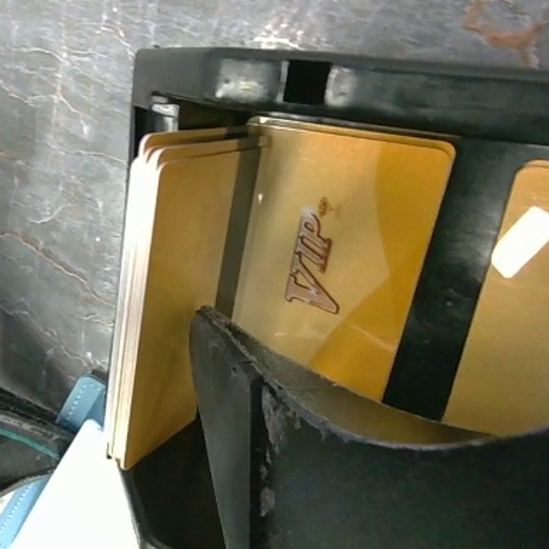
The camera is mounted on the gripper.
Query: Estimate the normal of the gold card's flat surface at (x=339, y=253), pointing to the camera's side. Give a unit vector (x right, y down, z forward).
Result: (-0.25, 0.29, -0.93)
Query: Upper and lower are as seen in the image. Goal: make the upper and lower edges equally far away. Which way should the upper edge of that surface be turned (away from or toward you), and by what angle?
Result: turn it away from me by 15 degrees
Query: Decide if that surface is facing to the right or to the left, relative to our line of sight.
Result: left
